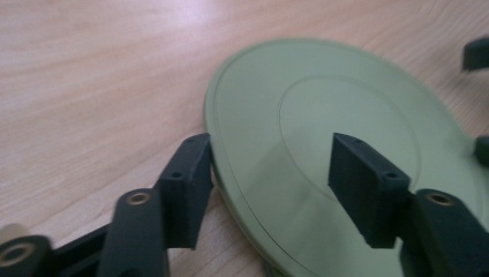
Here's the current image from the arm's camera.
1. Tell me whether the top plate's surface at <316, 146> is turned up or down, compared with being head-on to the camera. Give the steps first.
Normal (right, down, forward): x=0.19, y=-0.48, z=-0.86
Result: Up
